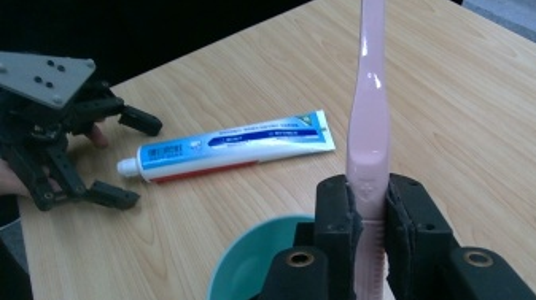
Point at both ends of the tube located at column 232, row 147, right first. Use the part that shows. column 330, row 126 and column 118, row 172
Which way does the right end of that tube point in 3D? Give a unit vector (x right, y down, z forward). x=0.97, y=-0.22, z=0.03
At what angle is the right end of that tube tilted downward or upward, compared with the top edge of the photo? 12° up
